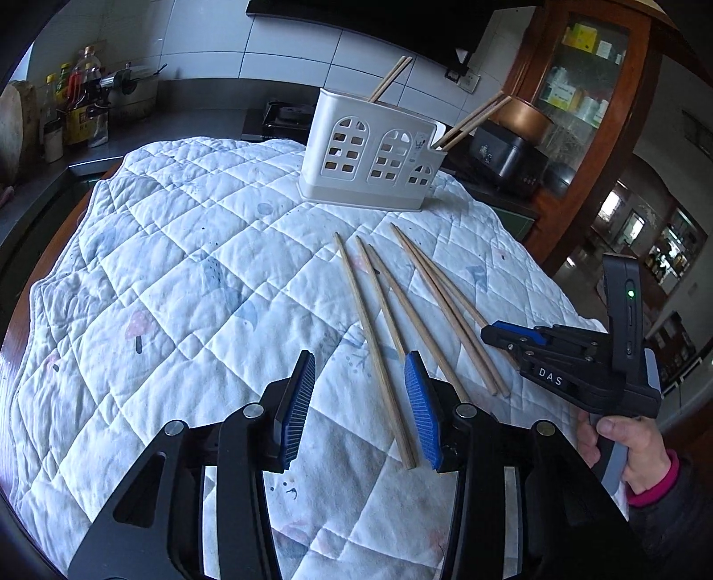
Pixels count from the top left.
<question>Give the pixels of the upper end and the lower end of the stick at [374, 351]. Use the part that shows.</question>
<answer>[337, 231] and [412, 468]</answer>
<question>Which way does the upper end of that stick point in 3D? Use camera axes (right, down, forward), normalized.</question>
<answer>[-0.23, -0.72, 0.65]</answer>
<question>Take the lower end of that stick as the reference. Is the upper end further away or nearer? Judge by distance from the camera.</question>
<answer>further away</answer>
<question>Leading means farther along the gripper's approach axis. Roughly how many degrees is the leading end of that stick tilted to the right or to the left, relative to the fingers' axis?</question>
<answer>16 degrees left</answer>
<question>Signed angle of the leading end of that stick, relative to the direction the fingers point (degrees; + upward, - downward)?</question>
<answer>32</answer>
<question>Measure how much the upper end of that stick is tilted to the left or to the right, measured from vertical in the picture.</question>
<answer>17 degrees left</answer>
